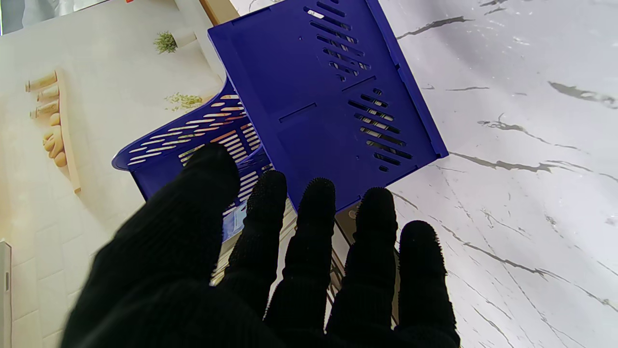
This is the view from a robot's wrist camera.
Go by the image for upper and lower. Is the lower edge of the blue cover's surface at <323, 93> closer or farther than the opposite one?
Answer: Closer.
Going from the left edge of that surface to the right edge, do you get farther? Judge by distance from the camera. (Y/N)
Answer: Y
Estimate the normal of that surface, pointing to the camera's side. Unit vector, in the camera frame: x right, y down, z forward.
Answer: [0.18, -0.07, -0.98]
